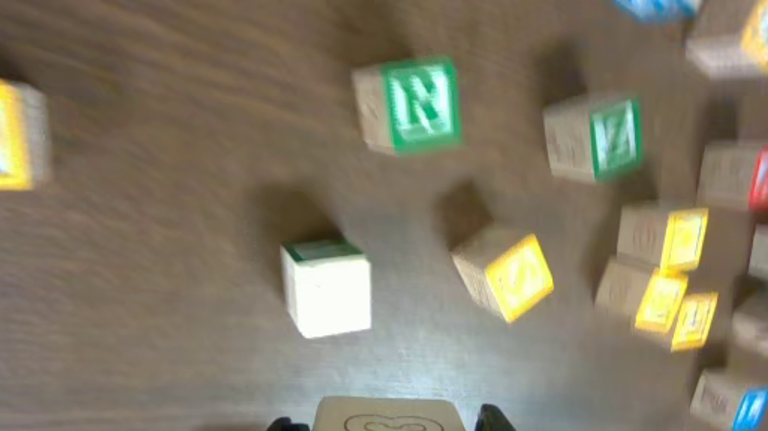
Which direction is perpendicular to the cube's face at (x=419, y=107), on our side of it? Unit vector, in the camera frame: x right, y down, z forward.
(0.34, 0.20, -0.92)
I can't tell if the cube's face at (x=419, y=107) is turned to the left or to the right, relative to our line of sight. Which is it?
to the right
